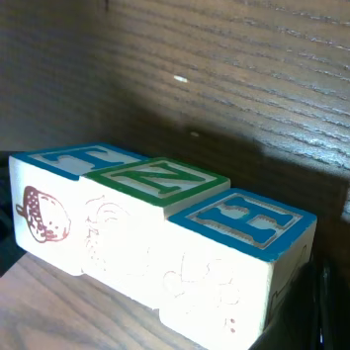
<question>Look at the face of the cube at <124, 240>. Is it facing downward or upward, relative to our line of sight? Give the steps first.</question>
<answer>Normal (right, down, forward): x=-0.67, y=0.20, z=-0.71
Result: Downward</answer>
